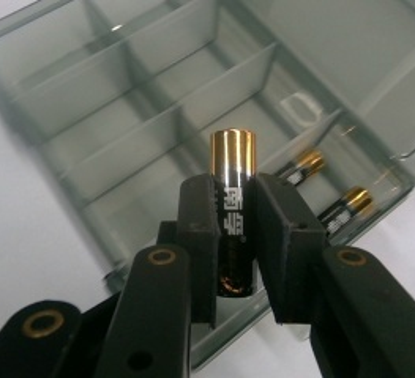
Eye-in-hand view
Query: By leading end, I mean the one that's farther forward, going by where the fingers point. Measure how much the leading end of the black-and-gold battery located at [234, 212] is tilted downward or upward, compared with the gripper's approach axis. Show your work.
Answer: Ends: upper [232, 129]; lower [236, 296]
Axis, lower to upper (right, down, forward): x=-0.02, y=-1.00, z=0.07
Fingers: x=-0.02, y=-0.31, z=0.95
Result: Up by 68 deg
